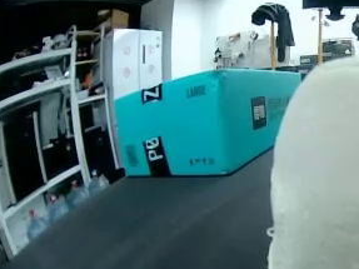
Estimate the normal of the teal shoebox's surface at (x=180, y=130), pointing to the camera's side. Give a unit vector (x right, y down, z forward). [-0.65, 0.22, -0.72]
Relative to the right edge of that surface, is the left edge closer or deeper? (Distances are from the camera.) Deeper.
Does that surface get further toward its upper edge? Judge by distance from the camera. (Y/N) N
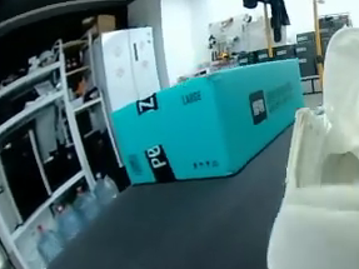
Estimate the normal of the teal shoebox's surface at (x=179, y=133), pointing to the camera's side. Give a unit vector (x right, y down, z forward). [-0.63, 0.33, -0.71]
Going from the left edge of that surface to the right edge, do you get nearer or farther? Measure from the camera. Nearer.
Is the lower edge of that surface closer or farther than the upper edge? Farther.
